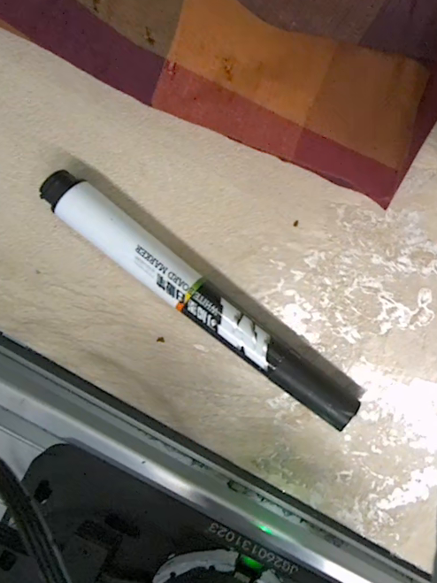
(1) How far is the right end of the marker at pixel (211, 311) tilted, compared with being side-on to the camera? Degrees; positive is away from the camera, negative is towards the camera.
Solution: -6
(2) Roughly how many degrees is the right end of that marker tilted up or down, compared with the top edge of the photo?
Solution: Down by 39 degrees.
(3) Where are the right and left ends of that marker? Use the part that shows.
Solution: (349, 421) and (46, 178)
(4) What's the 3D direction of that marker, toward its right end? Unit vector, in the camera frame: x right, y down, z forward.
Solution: (0.76, 0.64, -0.11)
